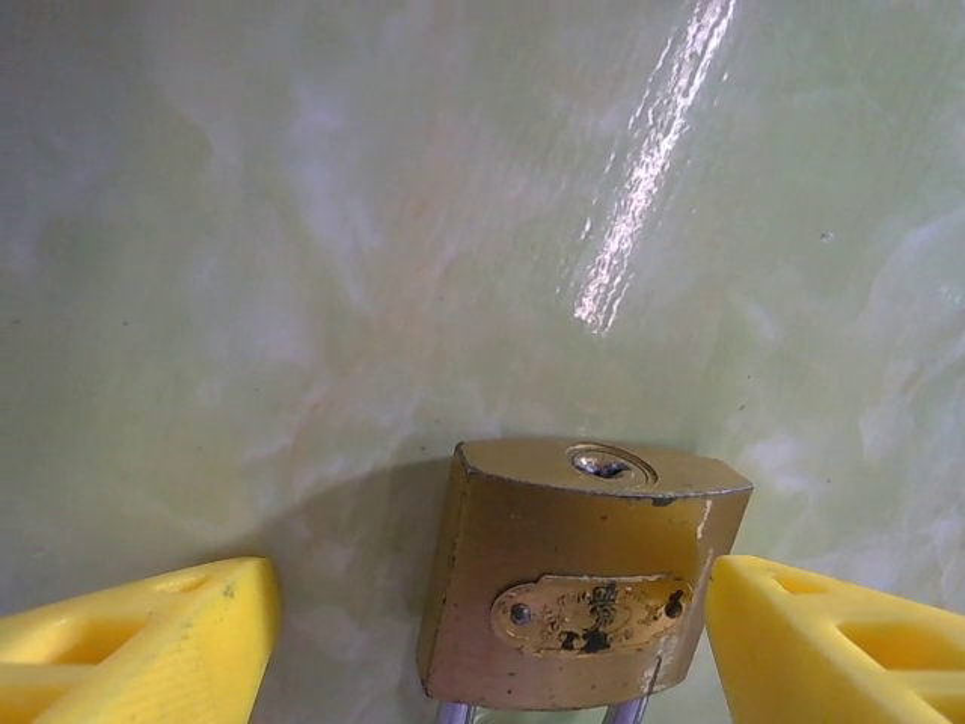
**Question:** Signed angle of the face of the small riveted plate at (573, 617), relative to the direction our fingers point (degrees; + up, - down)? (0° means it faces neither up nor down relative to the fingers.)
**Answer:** 11

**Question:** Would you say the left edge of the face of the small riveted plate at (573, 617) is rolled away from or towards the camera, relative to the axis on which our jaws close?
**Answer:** towards the camera

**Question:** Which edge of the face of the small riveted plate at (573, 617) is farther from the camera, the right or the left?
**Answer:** the right edge

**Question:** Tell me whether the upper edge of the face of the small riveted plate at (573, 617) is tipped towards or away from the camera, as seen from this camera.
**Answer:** towards the camera

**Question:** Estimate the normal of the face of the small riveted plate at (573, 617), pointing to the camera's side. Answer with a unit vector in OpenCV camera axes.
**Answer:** [0.18, 0.30, -0.94]

